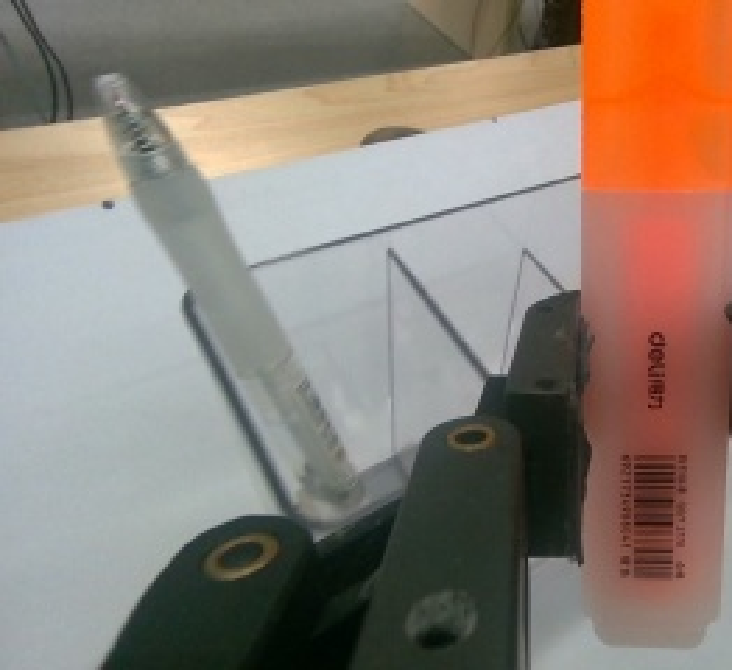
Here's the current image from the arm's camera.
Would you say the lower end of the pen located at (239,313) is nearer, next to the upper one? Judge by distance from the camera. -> No.
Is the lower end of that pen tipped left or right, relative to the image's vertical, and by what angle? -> 30° right.
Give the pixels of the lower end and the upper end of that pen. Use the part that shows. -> (351,508) and (102,76)
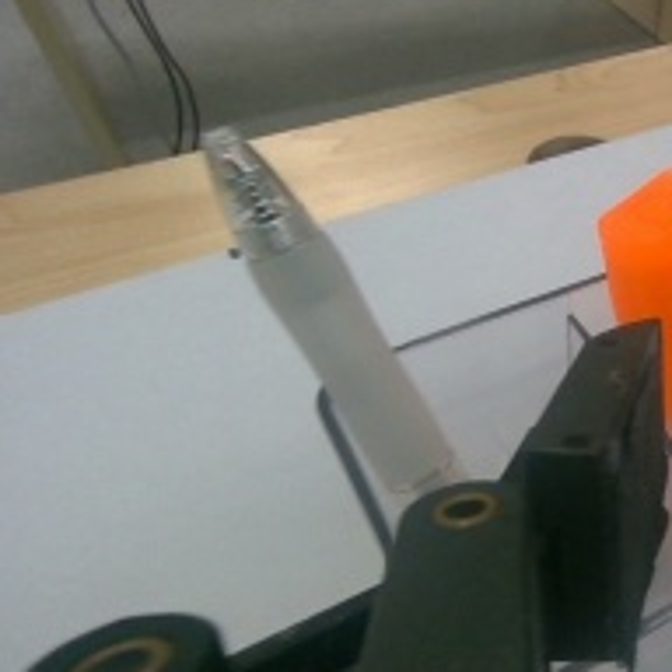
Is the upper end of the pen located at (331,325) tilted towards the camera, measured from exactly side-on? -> Yes.
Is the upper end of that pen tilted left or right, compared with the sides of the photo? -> Left.
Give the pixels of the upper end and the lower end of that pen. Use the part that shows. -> (214,132) and (434,492)
